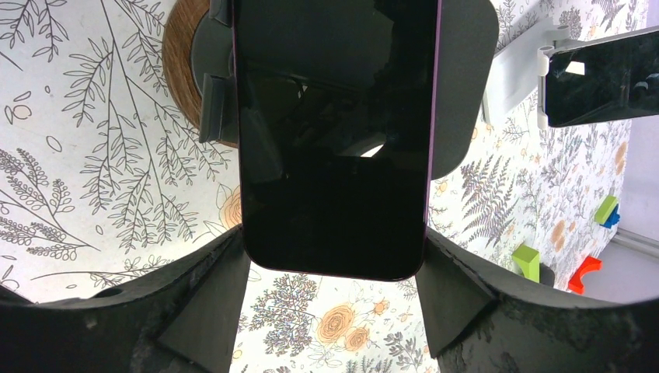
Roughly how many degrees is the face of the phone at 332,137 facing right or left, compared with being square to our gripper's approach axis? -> 6° left
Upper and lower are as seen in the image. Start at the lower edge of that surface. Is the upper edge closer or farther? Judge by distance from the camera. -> closer
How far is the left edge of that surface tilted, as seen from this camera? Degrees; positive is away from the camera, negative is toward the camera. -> 6
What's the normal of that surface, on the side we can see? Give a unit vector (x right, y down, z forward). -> (-0.11, 0.33, -0.94)
